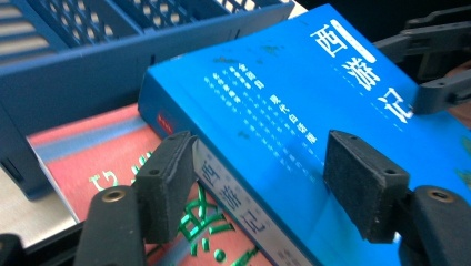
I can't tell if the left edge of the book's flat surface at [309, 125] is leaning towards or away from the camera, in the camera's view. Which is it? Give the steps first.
Normal (right, down, forward): (0.32, -0.48, -0.82)
Result: Towards.
